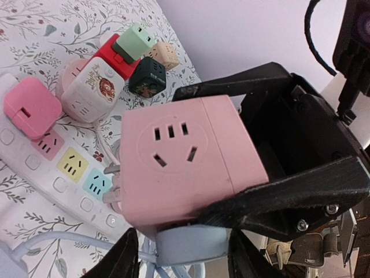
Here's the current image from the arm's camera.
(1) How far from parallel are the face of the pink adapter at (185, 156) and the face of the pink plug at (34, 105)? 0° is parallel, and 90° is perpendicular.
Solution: 54°.
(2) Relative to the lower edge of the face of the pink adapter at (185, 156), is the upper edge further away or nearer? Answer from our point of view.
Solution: Further away.
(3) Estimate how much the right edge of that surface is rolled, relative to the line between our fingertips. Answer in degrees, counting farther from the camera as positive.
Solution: -3
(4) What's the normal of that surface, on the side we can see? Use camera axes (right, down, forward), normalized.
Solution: (-0.04, -0.63, -0.78)
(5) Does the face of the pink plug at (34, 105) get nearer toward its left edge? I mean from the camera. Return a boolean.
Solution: True
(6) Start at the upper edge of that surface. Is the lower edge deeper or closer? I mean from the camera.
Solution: Closer.
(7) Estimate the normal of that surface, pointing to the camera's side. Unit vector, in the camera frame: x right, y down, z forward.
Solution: (0.76, -0.23, -0.61)
